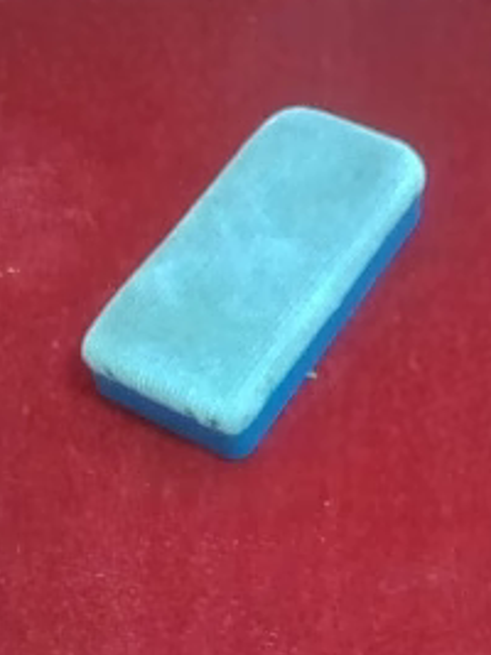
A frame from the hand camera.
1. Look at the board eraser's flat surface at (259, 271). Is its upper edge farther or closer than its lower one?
Farther
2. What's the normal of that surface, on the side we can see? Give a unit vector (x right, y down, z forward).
(-0.05, -0.62, -0.78)
